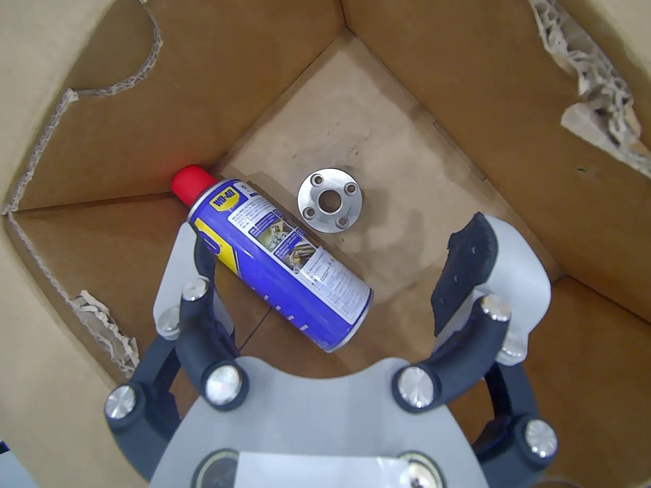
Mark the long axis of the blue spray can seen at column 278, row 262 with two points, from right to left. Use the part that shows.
column 356, row 332 and column 200, row 189
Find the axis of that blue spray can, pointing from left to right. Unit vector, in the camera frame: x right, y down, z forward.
x=0.74, y=0.67, z=0.03
